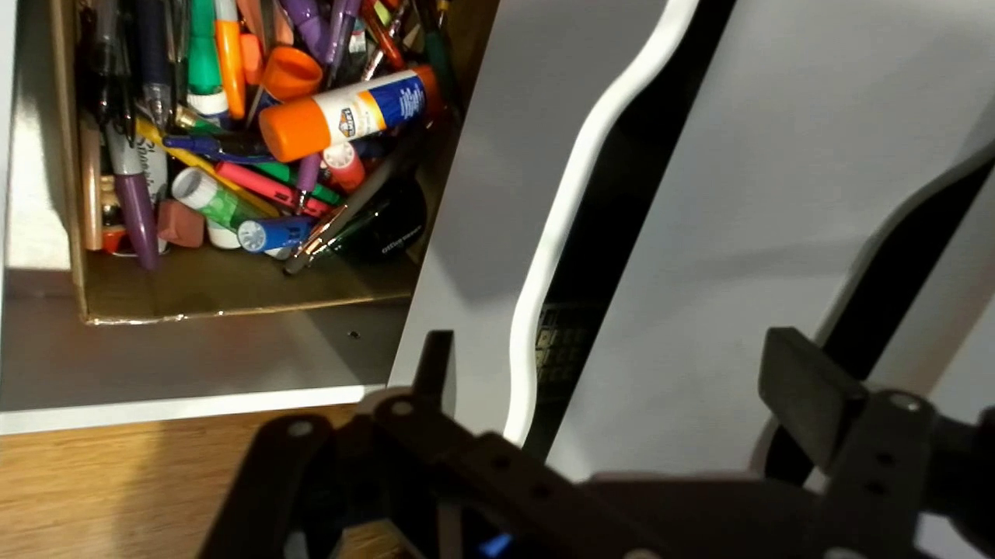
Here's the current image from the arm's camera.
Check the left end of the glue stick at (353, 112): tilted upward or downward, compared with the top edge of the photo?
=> downward
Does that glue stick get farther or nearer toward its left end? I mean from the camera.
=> nearer
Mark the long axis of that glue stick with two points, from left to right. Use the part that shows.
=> (265, 141) and (437, 83)
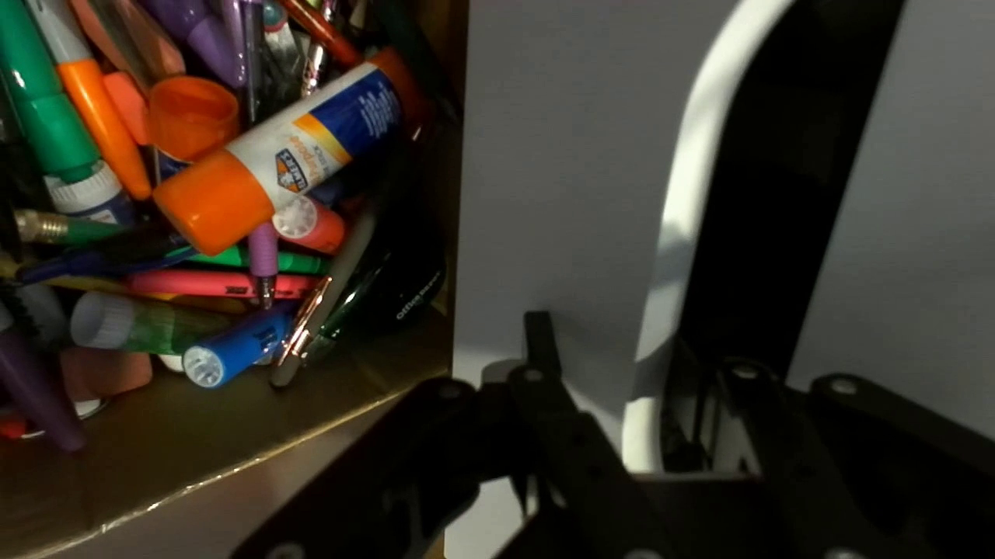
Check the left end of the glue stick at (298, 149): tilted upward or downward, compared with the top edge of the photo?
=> downward
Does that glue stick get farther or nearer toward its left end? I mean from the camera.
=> nearer
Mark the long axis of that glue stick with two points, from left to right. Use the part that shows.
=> (178, 229) and (410, 75)
